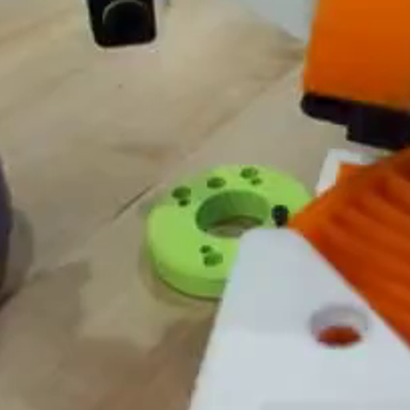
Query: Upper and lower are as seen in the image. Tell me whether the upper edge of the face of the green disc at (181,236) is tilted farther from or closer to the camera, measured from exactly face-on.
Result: farther
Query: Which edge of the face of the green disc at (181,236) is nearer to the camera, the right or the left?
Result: right
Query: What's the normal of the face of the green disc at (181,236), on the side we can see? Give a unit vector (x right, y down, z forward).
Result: (-0.14, -0.75, -0.65)
